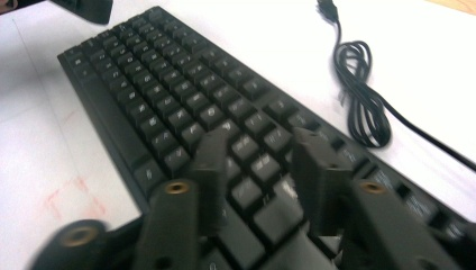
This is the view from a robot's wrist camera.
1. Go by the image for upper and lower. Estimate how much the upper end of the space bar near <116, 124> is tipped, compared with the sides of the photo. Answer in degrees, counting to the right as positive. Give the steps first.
Ends: upper <88, 80>; lower <141, 165>
Result: -32
